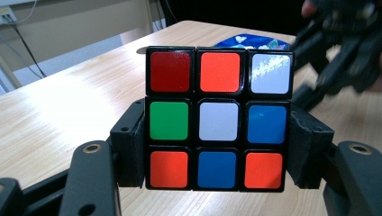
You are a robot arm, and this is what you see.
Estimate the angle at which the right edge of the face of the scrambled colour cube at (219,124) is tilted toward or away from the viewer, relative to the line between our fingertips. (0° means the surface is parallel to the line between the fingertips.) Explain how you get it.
Normal (right, down, forward): x=-0.02, y=0.06, z=-1.00
Line between the fingertips: x=1.00, y=0.00, z=0.00
Result: 1° toward the viewer

